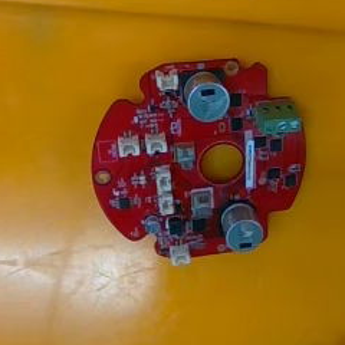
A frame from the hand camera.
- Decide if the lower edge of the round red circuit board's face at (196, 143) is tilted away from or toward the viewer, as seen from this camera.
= away
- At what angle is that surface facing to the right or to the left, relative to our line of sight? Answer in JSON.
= {"direction": "right", "degrees": 9}
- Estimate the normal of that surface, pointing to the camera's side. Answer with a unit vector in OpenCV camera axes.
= [0.10, 0.45, -0.89]
